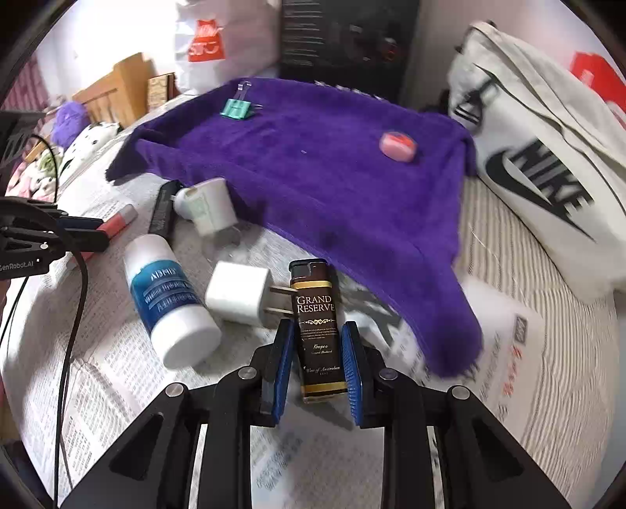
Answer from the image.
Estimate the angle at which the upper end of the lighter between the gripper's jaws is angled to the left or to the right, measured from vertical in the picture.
left by 5°
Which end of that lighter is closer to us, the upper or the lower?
lower
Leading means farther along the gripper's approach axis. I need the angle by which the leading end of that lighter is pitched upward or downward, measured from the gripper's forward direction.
up by 48°
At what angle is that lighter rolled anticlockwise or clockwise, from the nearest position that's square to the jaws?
anticlockwise by 7°
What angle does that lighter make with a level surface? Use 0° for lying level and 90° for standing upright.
3°
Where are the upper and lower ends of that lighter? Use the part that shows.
column 311, row 258 and column 324, row 400
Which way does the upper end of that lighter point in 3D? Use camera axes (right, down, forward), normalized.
[-0.08, -0.86, 0.50]
